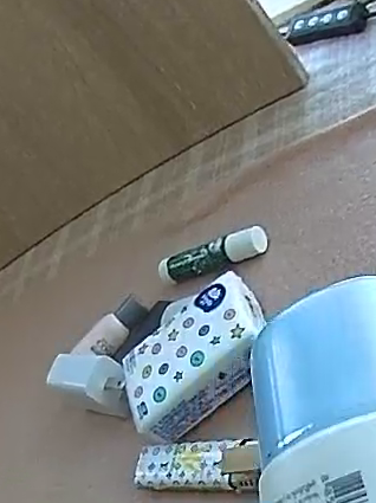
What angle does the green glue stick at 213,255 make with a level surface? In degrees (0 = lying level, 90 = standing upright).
2 deg
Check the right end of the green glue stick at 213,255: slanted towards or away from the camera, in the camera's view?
towards
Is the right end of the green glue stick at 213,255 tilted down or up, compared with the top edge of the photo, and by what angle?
up by 20 deg
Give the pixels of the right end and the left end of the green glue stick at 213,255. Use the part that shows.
267,236 and 159,275
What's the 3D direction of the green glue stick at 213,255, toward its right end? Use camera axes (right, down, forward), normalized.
[0.76, -0.28, -0.59]
